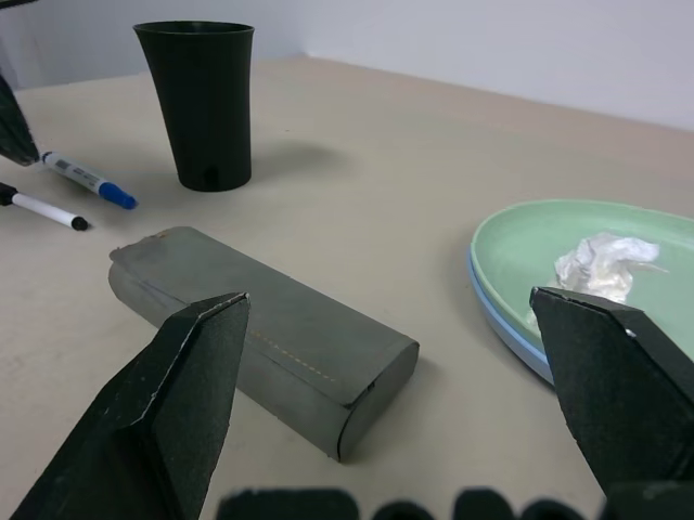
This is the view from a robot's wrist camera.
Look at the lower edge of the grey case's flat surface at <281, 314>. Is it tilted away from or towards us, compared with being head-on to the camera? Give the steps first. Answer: Normal (right, down, forward): x=0.04, y=-0.83, z=-0.55
Result: towards
